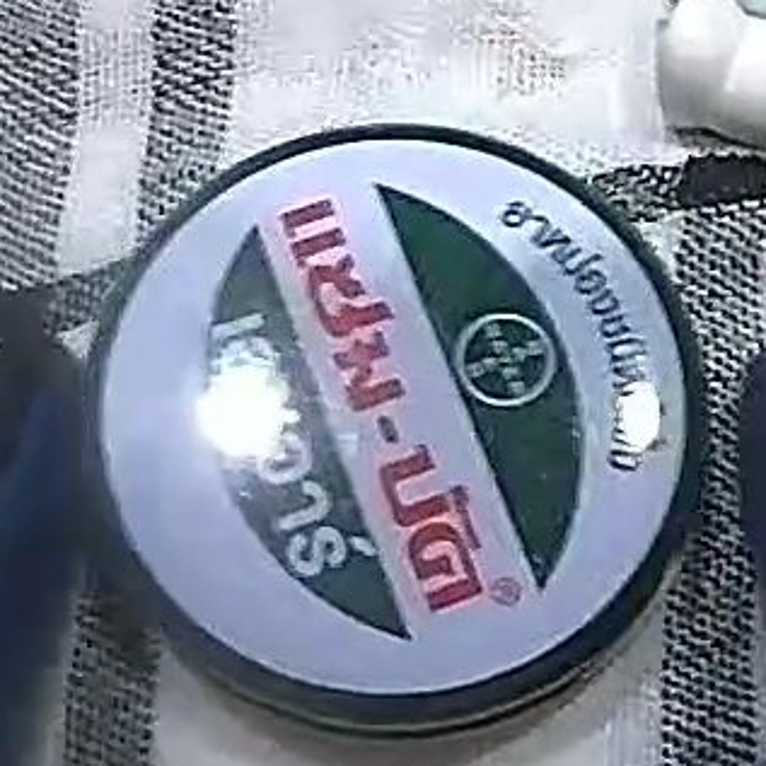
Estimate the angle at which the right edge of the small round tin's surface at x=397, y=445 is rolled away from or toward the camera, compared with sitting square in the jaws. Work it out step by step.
Normal (right, down, forward): [-0.06, -0.24, -0.97]
Line between the fingertips: [1.00, 0.01, 0.00]
Result: 3 degrees toward the camera

